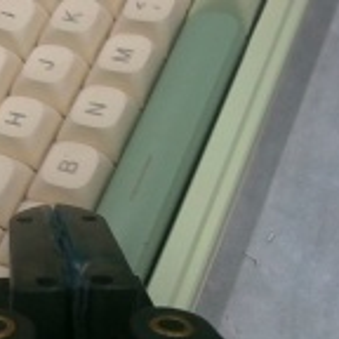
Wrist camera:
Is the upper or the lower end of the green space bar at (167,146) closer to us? The lower end
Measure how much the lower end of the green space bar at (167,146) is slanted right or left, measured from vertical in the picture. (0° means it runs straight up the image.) 21 degrees left
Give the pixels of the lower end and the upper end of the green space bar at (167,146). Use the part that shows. (119,269) and (224,2)
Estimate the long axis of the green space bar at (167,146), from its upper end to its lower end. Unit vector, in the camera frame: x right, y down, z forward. x=-0.28, y=0.79, z=-0.54
